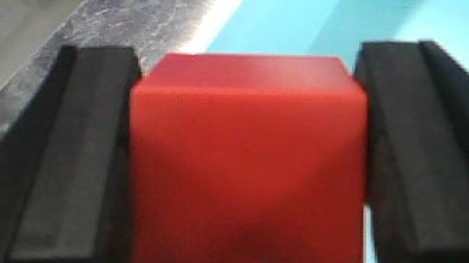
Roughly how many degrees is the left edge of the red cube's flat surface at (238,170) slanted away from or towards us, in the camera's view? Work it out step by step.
Normal (right, down, forward): x=0.01, y=0.48, z=-0.88
Result: Towards by 1°.
